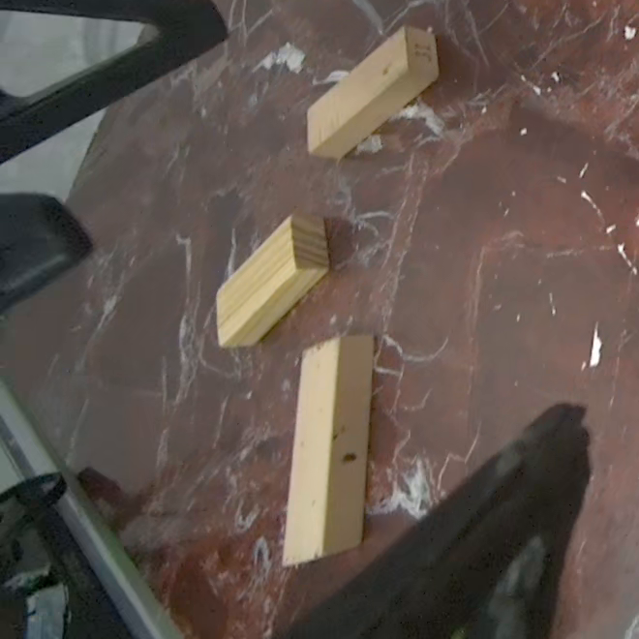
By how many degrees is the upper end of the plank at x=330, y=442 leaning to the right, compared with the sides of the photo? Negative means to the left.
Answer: 3
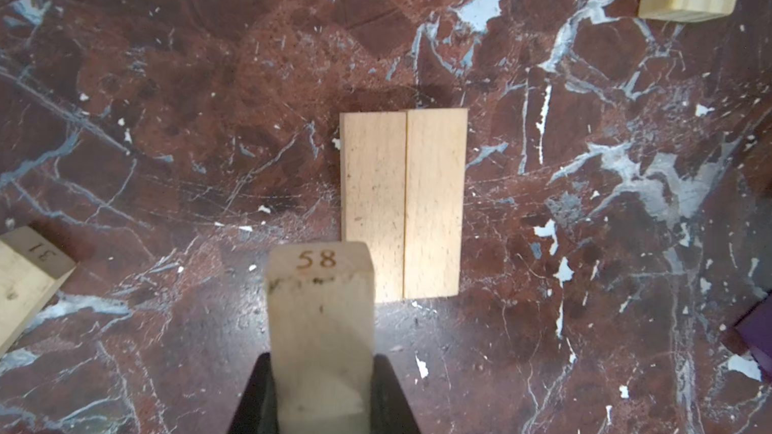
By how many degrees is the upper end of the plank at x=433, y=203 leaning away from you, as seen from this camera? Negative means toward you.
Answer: -16
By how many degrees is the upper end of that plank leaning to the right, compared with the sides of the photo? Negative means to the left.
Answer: 2
